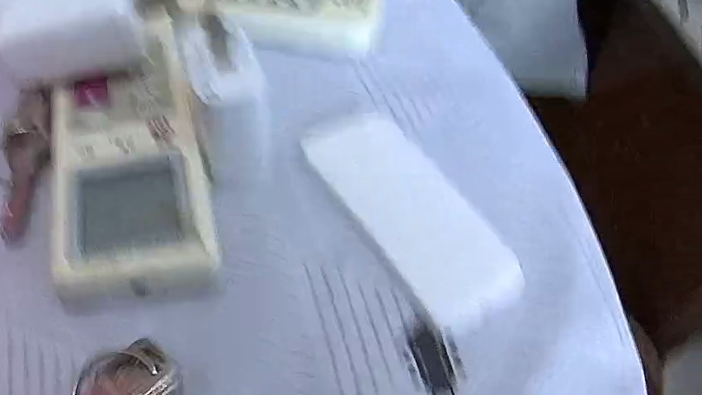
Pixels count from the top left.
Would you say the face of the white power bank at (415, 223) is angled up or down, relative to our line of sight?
up

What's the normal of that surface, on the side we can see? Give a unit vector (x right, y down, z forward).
(0.04, -0.64, -0.77)

